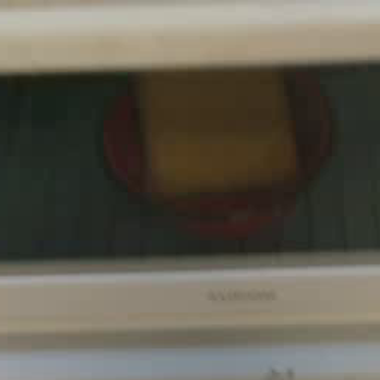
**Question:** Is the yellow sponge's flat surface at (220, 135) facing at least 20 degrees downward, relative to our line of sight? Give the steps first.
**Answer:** Normal (right, down, forward): x=-0.08, y=0.72, z=-0.69
Result: Yes.

